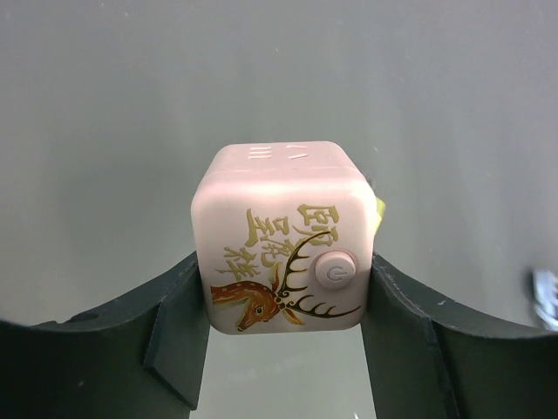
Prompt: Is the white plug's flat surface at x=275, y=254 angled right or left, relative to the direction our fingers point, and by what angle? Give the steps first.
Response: Normal (right, down, forward): (0.03, 0.35, -0.94)
Fingers: (0.02, -0.76, 0.65)
Result: 4° right

